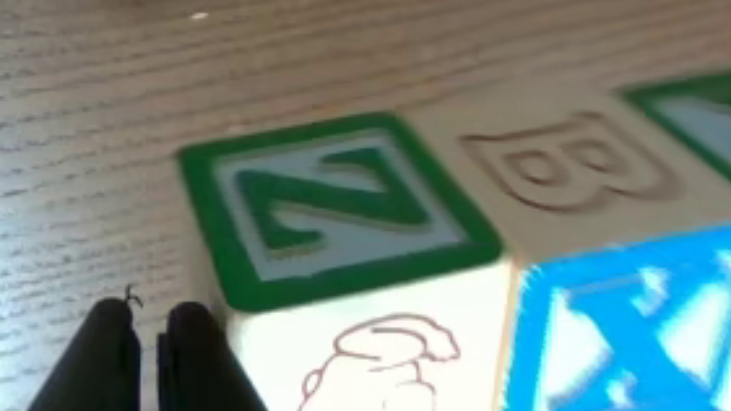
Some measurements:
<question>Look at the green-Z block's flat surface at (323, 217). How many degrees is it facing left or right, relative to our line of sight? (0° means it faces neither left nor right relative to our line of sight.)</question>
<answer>9 deg right</answer>
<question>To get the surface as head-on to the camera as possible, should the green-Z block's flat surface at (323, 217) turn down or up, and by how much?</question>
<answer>turn it 49 deg down</answer>
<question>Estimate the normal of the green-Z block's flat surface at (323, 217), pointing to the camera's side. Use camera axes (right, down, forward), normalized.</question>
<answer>x=0.12, y=-0.77, z=-0.63</answer>
